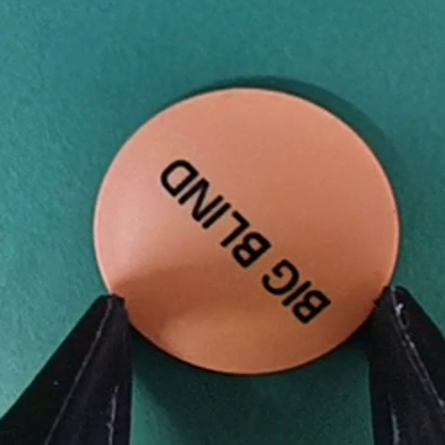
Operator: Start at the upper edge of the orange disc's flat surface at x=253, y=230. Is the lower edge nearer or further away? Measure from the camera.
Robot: further away
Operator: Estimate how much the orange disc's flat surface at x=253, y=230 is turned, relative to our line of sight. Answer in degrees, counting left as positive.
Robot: 1
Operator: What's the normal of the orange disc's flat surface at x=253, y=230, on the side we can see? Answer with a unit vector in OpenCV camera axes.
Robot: x=-0.07, y=0.21, z=-0.98
